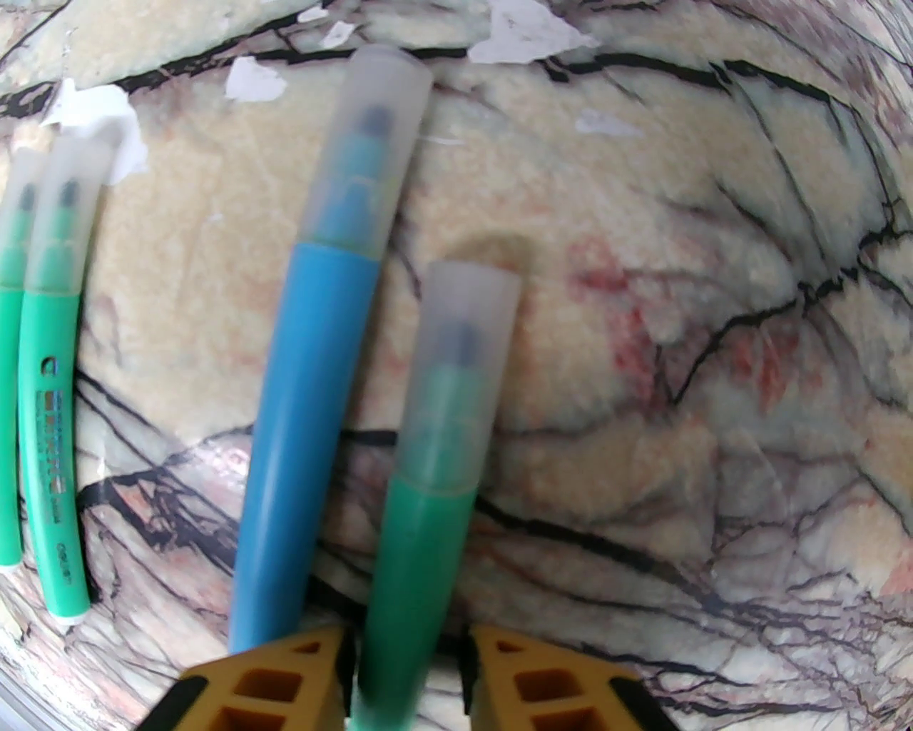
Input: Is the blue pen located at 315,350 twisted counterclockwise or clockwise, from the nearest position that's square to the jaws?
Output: Clockwise.
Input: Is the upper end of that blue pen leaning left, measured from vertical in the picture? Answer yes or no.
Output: No.
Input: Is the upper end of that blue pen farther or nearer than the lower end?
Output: Nearer.
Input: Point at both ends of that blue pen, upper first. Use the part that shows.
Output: 399,50 and 263,658
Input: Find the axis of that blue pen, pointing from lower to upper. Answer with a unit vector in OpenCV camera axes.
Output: [0.25, -0.97, -0.08]
